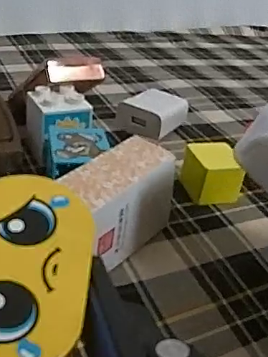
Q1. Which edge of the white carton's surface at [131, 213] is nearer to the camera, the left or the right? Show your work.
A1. Normal (right, down, forward): x=0.82, y=0.36, z=-0.44
Result: The left edge.

